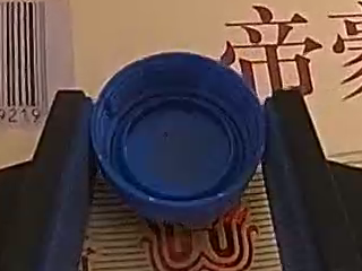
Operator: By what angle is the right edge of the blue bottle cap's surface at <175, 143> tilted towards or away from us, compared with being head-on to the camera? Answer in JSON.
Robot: {"direction": "away", "degrees": 5}
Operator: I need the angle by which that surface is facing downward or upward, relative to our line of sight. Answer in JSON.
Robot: {"direction": "down", "degrees": 2}
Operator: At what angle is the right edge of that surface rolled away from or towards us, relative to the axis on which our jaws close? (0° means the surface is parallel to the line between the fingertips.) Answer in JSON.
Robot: {"direction": "away", "degrees": 5}
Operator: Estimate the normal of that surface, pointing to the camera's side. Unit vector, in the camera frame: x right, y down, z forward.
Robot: (0.09, 0.03, -1.00)
